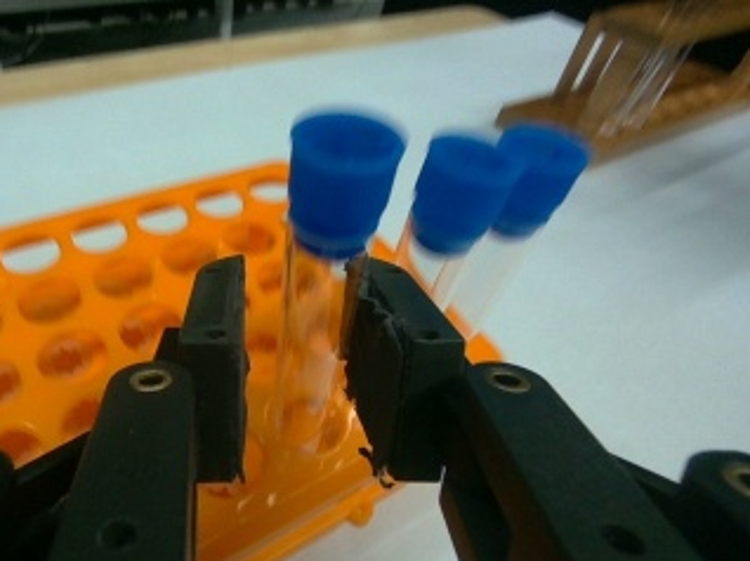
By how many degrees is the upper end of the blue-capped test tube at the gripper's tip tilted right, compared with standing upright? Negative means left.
-4

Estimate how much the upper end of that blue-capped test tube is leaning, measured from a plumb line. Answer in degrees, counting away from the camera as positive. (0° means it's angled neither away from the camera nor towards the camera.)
2

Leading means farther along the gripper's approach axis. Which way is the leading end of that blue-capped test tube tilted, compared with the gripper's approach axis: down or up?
Down

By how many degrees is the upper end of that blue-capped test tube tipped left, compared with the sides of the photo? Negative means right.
-9

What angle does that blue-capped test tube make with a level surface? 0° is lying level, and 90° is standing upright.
86 deg

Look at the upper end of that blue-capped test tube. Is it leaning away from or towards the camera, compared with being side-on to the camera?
Towards the camera

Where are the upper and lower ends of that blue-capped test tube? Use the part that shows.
[351, 113] and [296, 447]

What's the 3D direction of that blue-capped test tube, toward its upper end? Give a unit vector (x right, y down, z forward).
(0.18, -0.74, -0.64)

